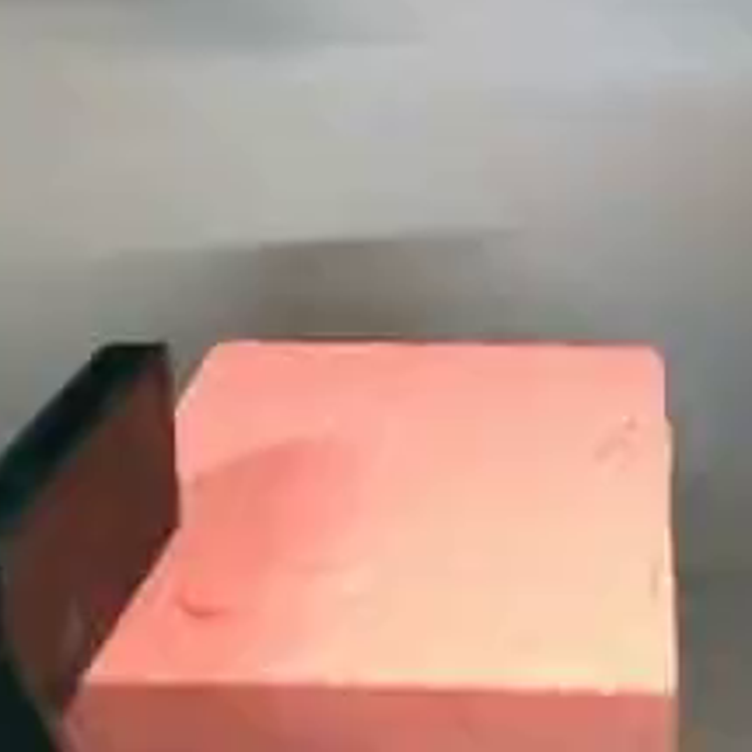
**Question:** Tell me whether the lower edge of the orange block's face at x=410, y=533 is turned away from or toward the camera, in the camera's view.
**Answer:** Toward the camera

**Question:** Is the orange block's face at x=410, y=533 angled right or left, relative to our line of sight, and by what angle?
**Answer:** 5 degrees left

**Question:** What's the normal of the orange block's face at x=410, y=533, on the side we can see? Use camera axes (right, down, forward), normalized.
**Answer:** [-0.05, -0.85, -0.53]

